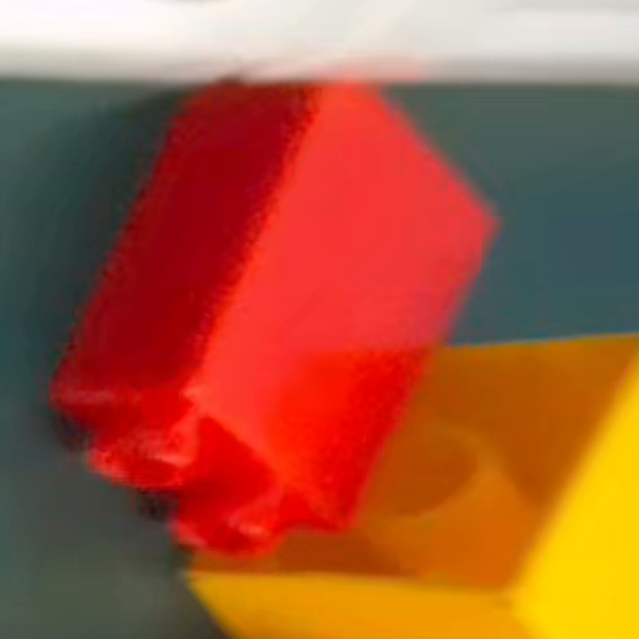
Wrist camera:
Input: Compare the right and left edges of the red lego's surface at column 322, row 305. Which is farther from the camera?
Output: right
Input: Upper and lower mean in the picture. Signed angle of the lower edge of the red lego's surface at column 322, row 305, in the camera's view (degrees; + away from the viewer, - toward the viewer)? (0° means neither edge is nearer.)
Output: 3
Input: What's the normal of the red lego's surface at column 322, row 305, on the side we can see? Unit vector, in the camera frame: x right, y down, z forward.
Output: [0.85, 0.03, -0.52]
